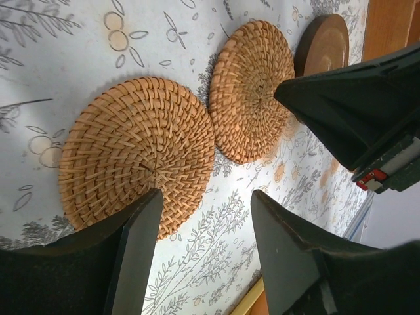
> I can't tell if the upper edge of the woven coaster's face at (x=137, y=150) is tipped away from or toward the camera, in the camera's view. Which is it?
Toward
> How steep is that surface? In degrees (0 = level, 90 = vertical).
2°
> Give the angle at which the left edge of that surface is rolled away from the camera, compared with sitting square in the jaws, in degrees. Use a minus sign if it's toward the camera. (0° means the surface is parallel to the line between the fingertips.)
-43
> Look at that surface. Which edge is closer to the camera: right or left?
Left
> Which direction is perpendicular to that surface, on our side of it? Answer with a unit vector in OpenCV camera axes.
x=0.68, y=0.25, z=-0.69
